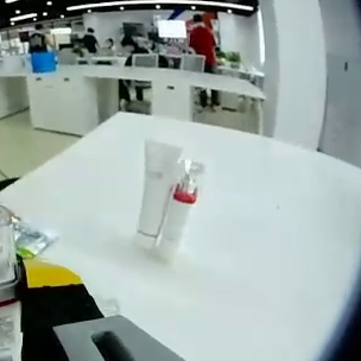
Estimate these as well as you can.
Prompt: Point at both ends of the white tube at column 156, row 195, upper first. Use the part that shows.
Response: column 162, row 141 and column 144, row 247

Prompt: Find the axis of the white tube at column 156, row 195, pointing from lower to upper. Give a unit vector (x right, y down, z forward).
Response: x=0.15, y=-0.90, z=-0.40

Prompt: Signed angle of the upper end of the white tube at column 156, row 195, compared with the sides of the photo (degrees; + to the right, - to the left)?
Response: 9

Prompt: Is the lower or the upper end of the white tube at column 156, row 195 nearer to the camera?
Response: upper

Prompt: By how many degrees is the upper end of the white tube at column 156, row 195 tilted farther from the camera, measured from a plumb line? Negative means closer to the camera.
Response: 4

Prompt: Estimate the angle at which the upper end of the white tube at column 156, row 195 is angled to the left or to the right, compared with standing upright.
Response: left by 2 degrees

